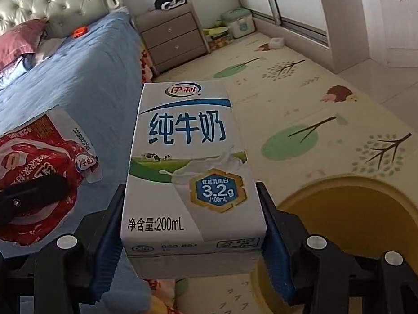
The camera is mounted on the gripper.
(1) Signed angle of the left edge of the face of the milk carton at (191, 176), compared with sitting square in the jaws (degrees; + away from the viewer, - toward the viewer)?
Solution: 2
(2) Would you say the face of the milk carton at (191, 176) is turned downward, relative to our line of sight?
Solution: No.
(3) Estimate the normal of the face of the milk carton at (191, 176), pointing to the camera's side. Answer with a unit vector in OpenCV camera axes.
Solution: (0.02, -0.71, -0.70)
